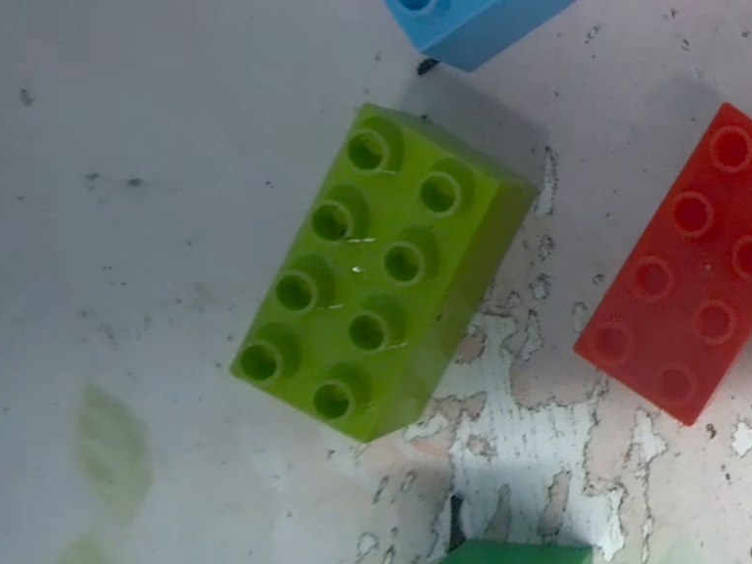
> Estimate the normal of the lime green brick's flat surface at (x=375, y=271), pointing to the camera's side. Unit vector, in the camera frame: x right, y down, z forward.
x=-0.56, y=0.07, z=-0.83
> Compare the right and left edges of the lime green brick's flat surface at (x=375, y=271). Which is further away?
The left edge.
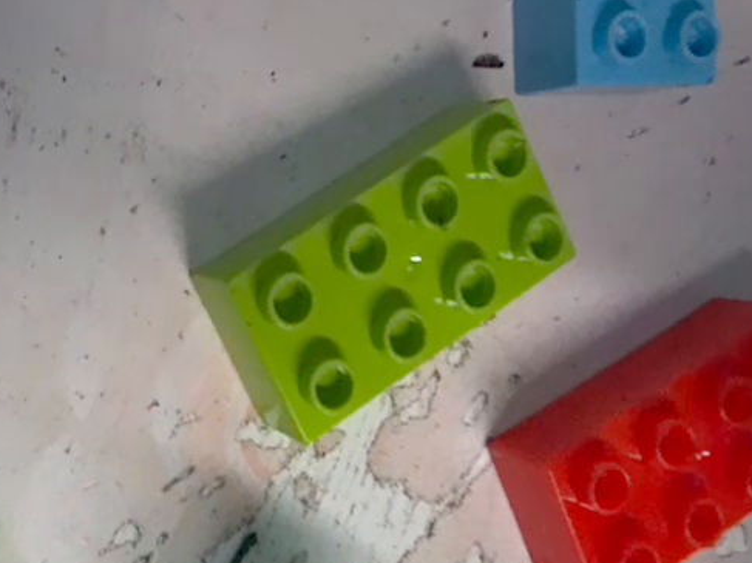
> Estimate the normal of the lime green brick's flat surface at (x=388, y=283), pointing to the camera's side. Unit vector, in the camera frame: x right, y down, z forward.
x=0.46, y=0.04, z=-0.89
